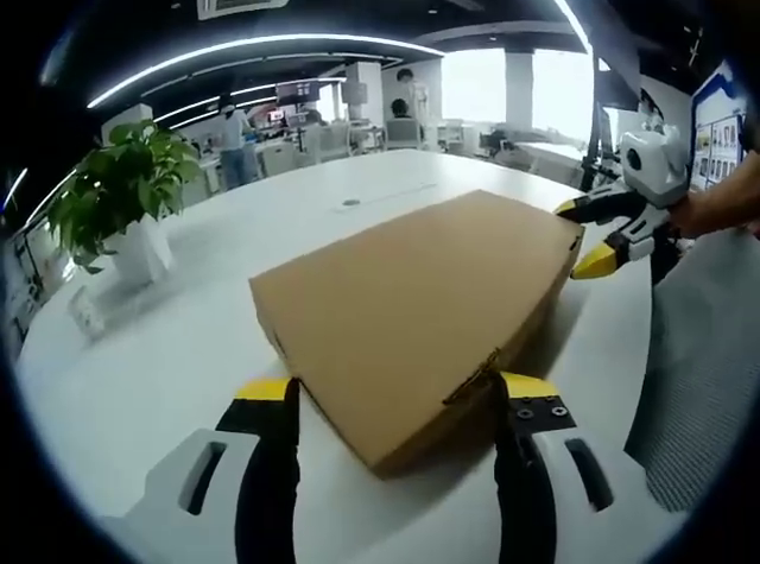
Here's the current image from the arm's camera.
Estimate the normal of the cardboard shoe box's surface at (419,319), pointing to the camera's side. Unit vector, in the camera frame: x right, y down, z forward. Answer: [-0.04, -0.77, -0.63]
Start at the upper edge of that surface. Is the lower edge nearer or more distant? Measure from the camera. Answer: nearer
